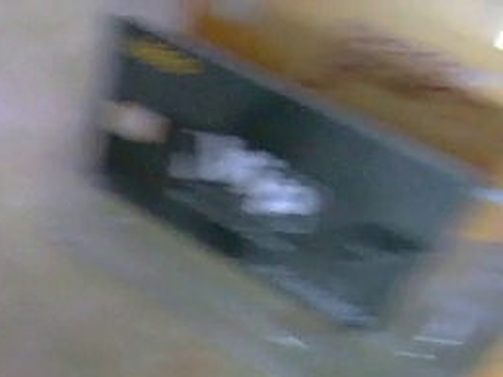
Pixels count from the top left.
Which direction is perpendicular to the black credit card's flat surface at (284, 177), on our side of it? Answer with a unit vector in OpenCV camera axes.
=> x=-0.49, y=0.53, z=-0.69
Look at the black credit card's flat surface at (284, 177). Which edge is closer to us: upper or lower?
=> The upper edge
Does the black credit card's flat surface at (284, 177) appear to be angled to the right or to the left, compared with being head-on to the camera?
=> To the left
